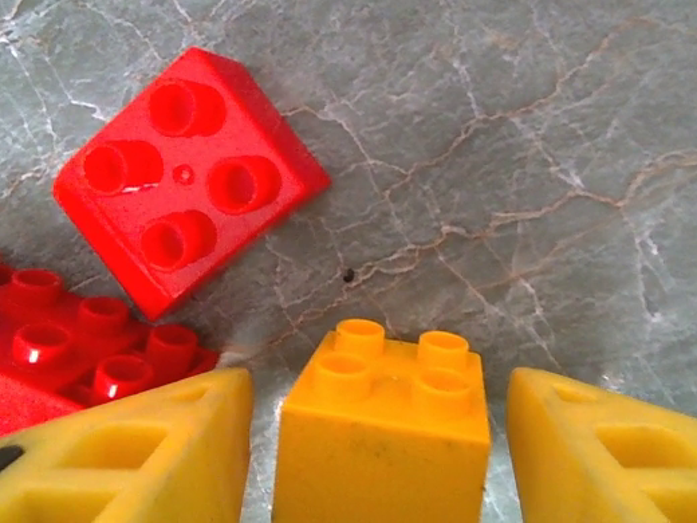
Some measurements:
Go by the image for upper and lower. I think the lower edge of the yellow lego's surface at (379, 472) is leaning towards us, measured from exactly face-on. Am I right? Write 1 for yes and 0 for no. 0
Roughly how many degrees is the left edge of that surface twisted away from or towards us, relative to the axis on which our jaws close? 7° away from us.
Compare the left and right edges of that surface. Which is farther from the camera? The left edge.
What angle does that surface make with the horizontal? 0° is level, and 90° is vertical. 1°.
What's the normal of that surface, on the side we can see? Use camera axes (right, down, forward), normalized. [-0.18, 0.22, -0.96]
